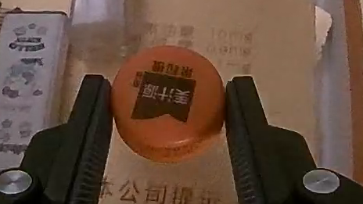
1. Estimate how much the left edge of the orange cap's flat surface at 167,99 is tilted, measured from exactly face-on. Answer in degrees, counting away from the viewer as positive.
2
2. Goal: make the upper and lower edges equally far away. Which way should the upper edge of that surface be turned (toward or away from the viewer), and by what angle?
Turn it toward the viewer by 23 degrees.
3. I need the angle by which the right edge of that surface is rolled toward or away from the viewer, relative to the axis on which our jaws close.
Toward by 1 degree.
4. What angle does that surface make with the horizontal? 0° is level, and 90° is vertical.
6 degrees.
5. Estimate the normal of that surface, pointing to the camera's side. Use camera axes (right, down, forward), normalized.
(0.00, -0.38, -0.93)
